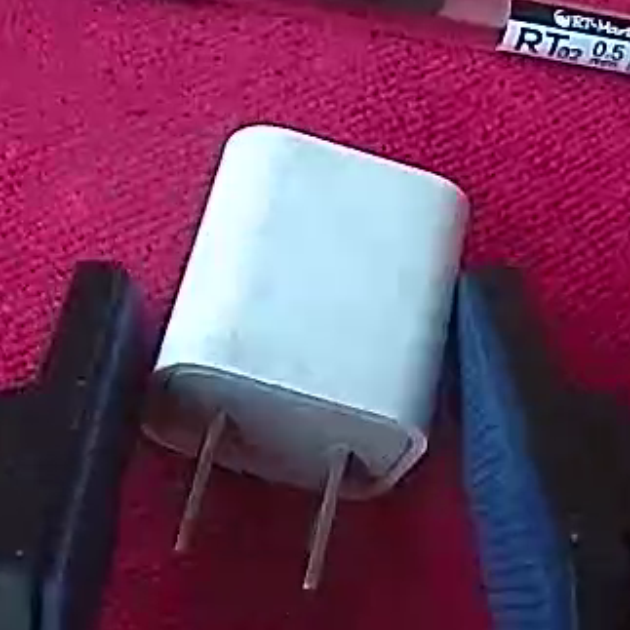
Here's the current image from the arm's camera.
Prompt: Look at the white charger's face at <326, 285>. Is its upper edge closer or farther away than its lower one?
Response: Farther away.

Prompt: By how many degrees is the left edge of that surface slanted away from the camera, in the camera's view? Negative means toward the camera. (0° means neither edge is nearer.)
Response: -13

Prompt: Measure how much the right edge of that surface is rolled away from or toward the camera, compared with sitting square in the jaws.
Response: 10° away from the camera.

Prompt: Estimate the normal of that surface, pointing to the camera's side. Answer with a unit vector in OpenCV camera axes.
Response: [0.20, -0.43, -0.88]

